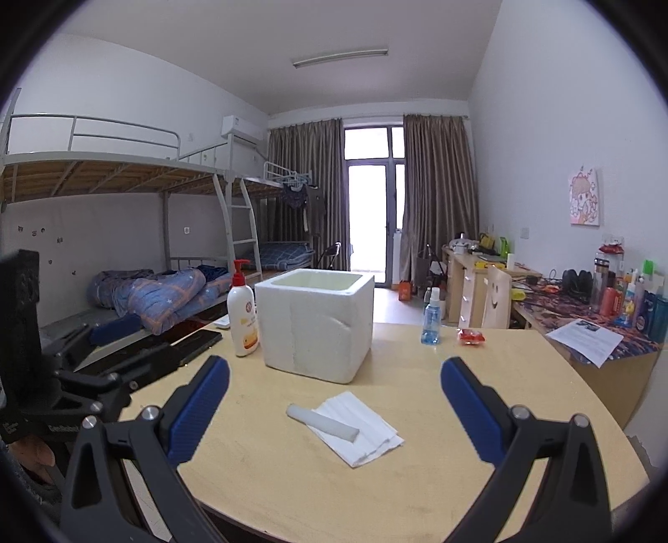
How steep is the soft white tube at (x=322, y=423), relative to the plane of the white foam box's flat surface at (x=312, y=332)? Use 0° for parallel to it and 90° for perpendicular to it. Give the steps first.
Ends: right (x=357, y=436); left (x=287, y=408)
Axis, left to right (right, down, forward): [0.87, 0.09, -0.49]
Other normal: [-0.34, 0.18, -0.92]
Result: 10 deg.
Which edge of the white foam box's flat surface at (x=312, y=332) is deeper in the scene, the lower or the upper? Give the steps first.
Normal (right, down, forward): [-0.34, 0.18, -0.92]
Result: Lower.
